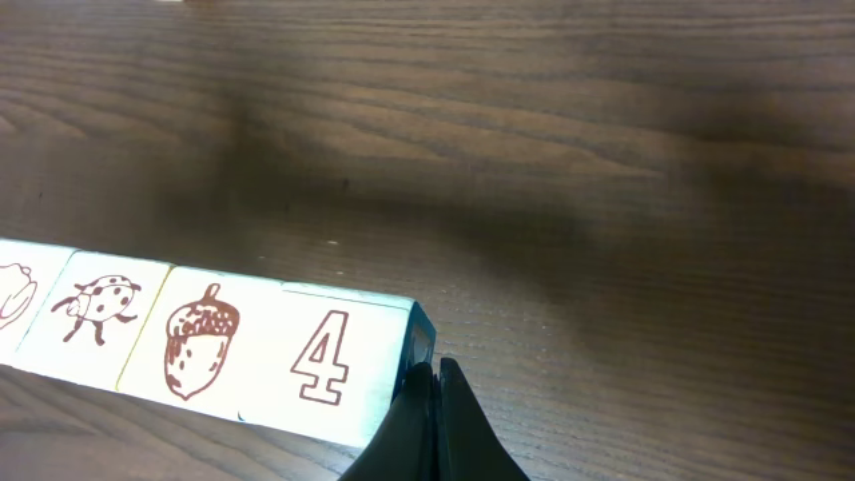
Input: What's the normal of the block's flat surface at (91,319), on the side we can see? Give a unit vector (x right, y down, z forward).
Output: x=-0.20, y=-0.40, z=-0.89
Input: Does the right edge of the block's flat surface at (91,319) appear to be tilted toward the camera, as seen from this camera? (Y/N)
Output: Y
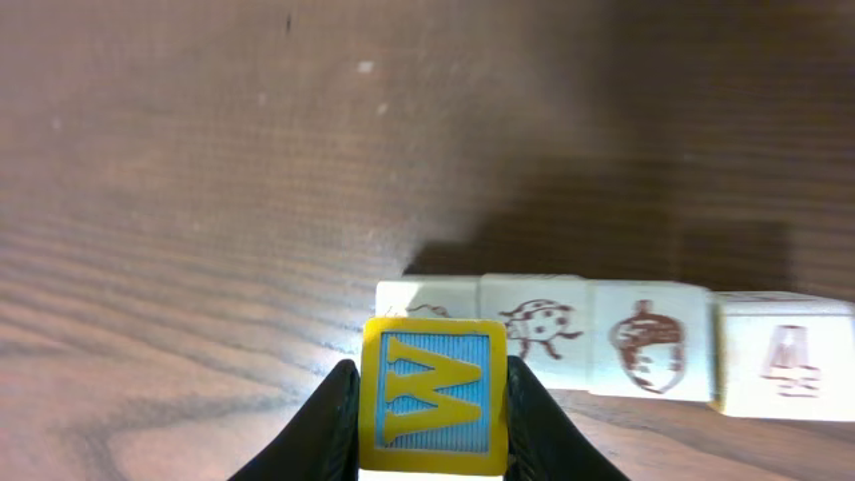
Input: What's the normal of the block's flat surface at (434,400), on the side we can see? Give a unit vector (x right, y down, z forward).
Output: x=-0.03, y=-0.29, z=-0.96
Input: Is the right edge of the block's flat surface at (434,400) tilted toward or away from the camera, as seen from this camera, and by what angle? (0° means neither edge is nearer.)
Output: 1° toward the camera
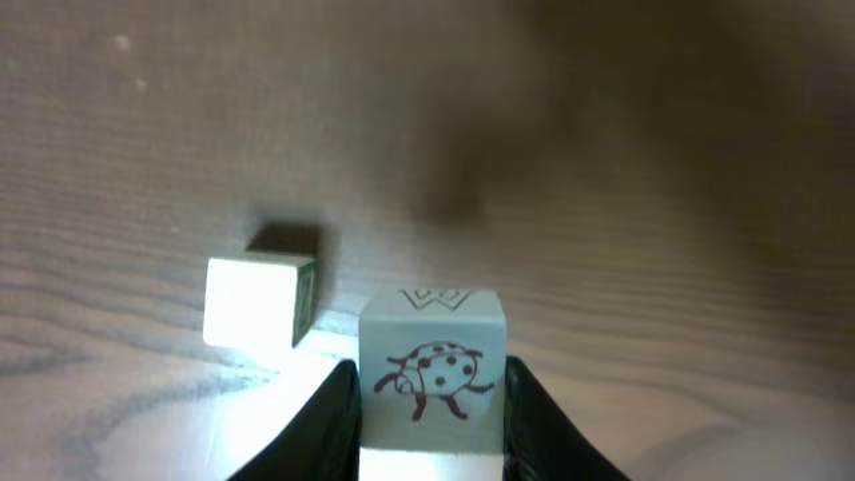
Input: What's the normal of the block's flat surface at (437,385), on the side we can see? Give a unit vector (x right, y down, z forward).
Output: x=-0.04, y=-0.01, z=-1.00
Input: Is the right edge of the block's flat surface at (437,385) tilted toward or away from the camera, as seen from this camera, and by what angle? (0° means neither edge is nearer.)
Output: 1° toward the camera
